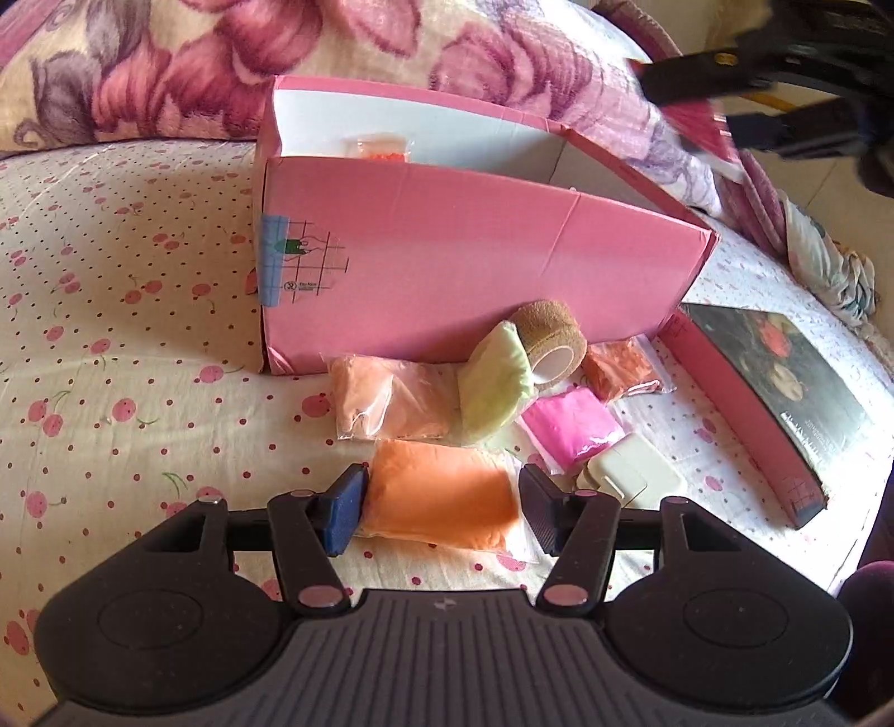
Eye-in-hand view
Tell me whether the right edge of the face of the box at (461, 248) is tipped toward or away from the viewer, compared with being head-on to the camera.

away

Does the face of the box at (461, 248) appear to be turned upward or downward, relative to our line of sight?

down

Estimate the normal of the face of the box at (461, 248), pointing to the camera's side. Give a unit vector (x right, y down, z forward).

x=0.35, y=0.71, z=-0.61

